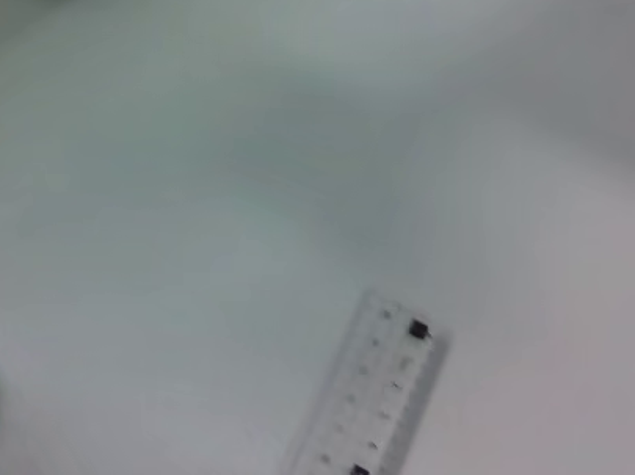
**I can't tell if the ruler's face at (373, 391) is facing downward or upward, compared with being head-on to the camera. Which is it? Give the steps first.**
Normal (right, down, forward): [0.18, -0.28, -0.94]
Result: Upward.

